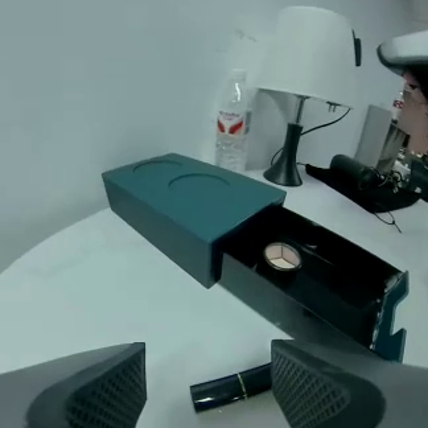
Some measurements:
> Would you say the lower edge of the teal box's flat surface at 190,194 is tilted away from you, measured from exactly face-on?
no
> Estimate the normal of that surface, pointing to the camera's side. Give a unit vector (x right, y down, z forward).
x=0.04, y=-0.84, z=-0.54
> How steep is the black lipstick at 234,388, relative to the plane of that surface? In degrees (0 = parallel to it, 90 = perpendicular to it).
4°
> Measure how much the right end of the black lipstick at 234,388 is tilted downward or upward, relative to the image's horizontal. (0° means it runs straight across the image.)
up by 19°
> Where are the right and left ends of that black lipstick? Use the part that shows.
274,373 and 192,401
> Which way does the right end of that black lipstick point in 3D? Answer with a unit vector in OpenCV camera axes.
x=0.96, y=-0.18, z=0.23
